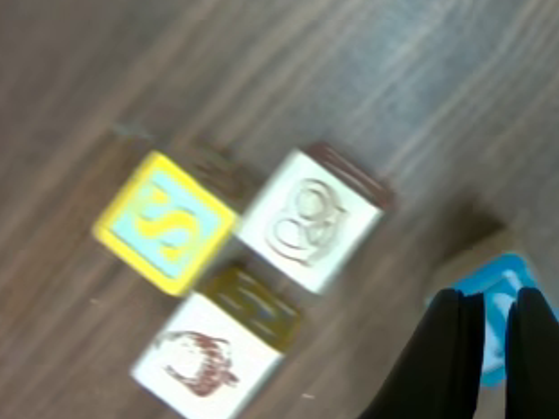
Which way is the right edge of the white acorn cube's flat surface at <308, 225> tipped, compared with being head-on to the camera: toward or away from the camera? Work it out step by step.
Normal (right, down, forward): [-0.30, 0.16, -0.94]
Result: toward
